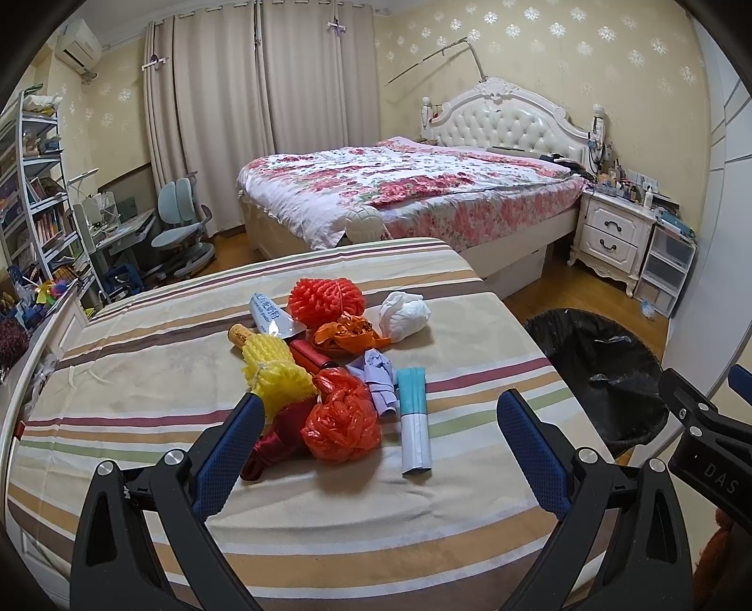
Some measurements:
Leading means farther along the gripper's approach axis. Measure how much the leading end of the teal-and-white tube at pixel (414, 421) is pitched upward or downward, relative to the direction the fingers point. 22° upward.
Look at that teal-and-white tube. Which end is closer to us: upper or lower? The lower end.
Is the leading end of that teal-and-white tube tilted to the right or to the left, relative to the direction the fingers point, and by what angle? 3° to the right.
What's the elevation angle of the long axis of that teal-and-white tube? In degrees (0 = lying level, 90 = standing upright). 0°.
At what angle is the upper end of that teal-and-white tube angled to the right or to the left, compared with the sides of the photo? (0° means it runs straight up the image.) 3° to the left.
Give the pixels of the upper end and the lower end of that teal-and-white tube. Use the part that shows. (412, 367) and (416, 475)
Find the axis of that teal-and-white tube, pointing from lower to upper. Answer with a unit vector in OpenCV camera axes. (0.05, -0.57, 0.82)
